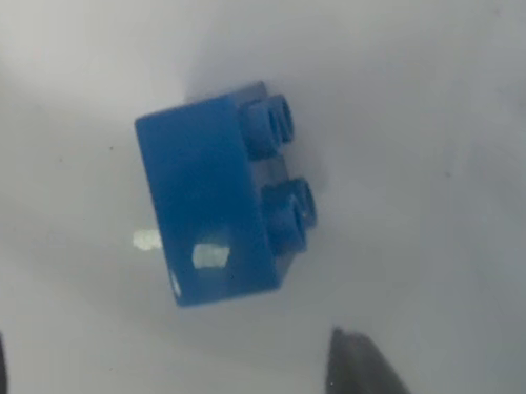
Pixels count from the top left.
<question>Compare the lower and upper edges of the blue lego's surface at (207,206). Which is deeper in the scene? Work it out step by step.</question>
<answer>Normal (right, down, forward): (-0.19, 0.21, -0.96)
Result: Lower.</answer>
